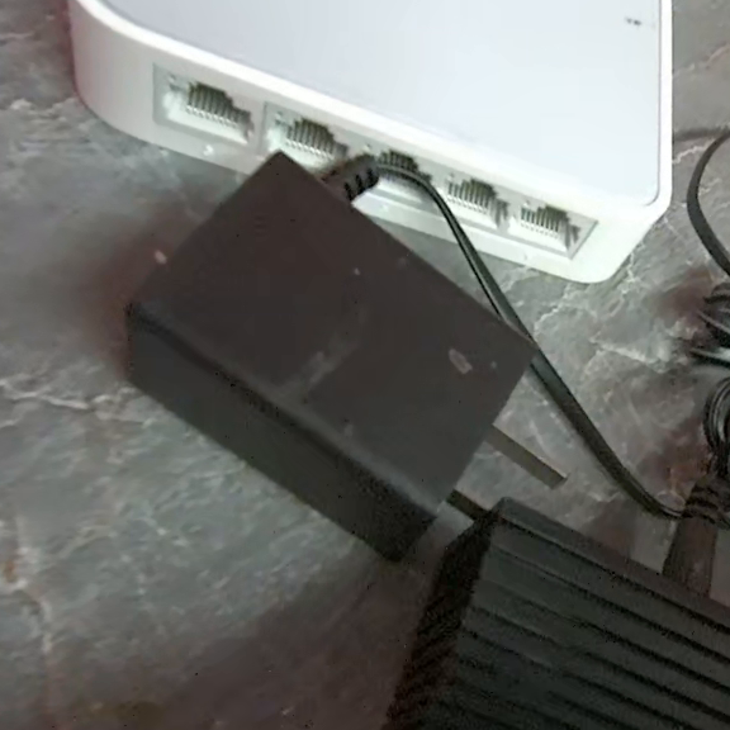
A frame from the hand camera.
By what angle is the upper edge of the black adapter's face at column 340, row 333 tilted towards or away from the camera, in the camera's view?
away by 27°
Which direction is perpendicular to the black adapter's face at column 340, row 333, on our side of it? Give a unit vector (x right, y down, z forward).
[0.19, -0.43, -0.88]
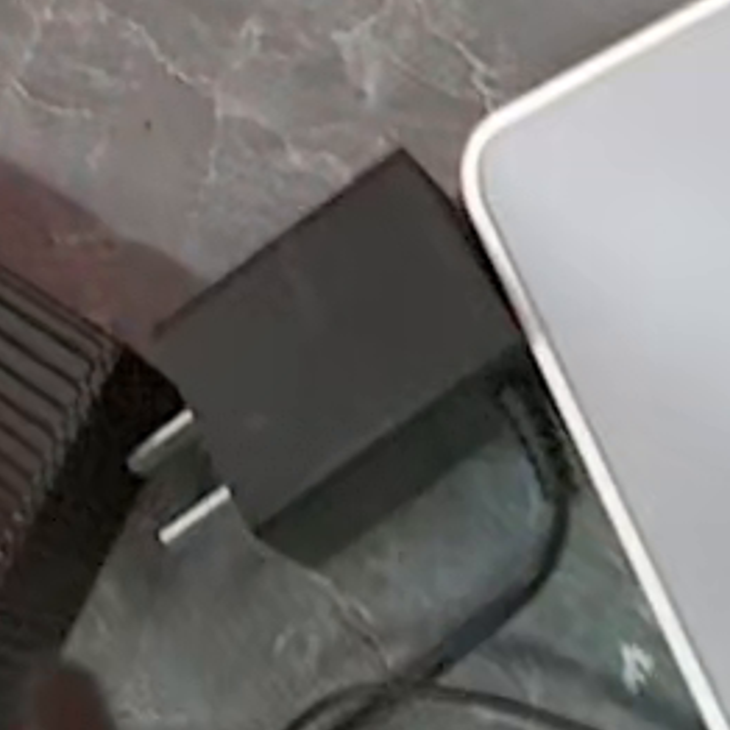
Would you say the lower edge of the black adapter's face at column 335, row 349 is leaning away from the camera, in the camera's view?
no
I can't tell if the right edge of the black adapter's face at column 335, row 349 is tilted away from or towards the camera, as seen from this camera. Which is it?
towards
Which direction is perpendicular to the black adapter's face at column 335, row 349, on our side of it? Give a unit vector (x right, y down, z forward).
[-0.36, -0.27, -0.89]
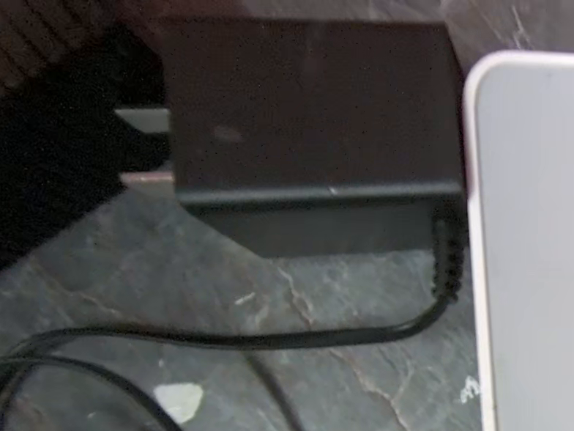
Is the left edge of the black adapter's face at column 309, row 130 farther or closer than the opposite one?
farther
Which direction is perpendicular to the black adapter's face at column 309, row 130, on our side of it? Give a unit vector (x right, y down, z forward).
[-0.43, -0.38, -0.82]
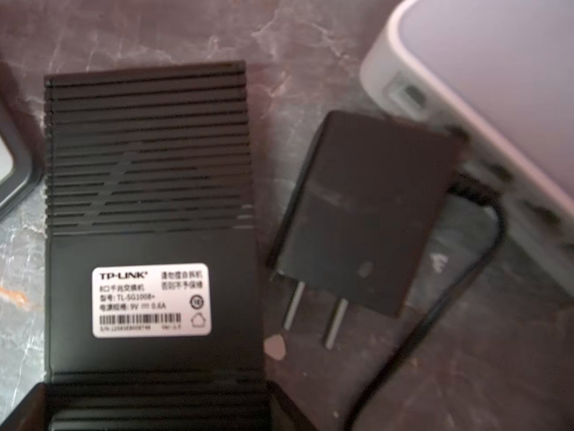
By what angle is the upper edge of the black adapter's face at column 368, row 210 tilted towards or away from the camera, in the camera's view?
away by 9°
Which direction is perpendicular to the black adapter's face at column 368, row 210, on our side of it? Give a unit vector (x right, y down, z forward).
[0.14, -0.13, -0.98]
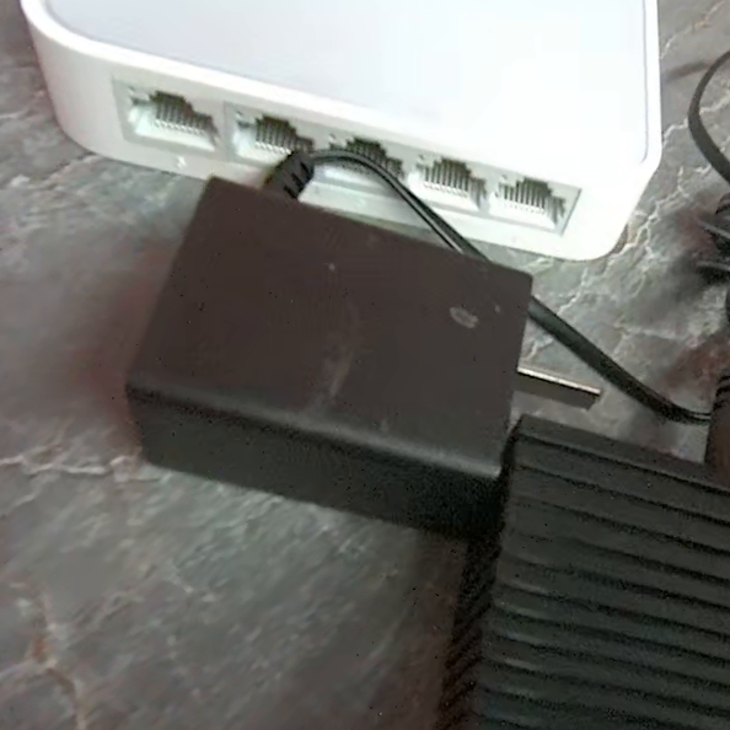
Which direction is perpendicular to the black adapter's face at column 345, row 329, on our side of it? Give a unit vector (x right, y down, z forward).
[0.05, -0.47, -0.88]
